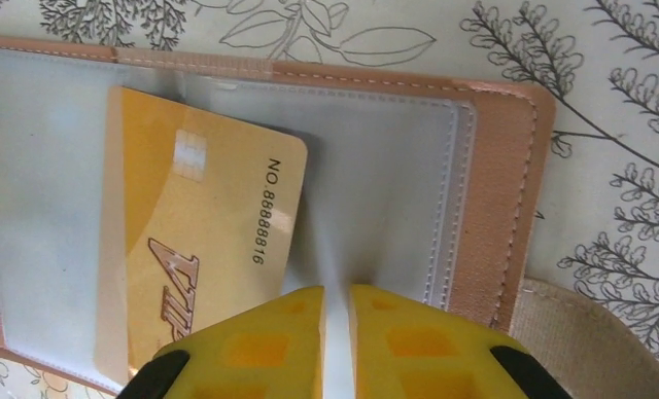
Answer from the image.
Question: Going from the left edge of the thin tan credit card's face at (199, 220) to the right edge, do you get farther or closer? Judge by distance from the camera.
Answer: closer

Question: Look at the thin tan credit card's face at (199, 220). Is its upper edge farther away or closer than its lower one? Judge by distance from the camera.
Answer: closer

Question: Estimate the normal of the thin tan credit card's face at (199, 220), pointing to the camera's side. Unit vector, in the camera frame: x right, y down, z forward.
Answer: x=-0.28, y=0.25, z=-0.93

